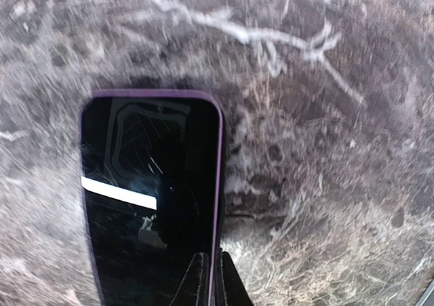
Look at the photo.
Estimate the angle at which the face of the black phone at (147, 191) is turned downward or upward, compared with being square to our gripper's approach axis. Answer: Upward by 20 degrees.
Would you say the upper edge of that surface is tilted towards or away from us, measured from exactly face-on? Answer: Towards us.
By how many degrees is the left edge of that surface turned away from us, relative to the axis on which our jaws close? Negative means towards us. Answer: 1
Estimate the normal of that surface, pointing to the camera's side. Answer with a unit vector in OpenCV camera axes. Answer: [0.00, 0.14, -0.99]
